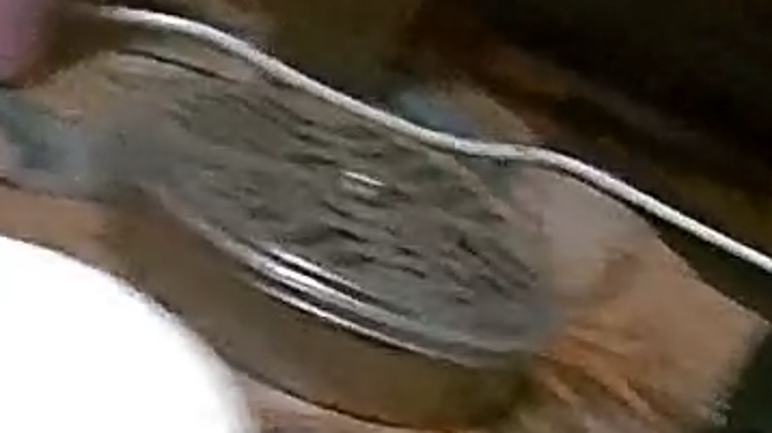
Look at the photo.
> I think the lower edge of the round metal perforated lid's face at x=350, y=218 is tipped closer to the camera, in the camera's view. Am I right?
Yes
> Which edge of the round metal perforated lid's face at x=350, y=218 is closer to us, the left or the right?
The left edge
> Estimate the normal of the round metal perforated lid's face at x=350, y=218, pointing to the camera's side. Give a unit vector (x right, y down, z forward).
[0.42, -0.81, -0.40]
